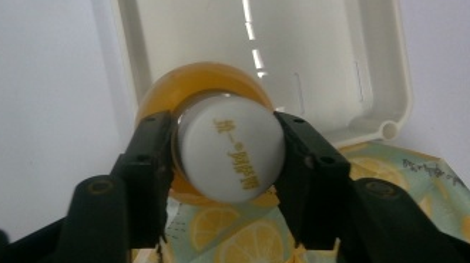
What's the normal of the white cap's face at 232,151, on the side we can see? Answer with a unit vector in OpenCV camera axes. x=0.20, y=0.01, z=-0.98
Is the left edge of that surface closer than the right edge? yep
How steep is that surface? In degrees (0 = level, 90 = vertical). 6°
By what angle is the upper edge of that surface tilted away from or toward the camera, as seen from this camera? toward the camera by 4°
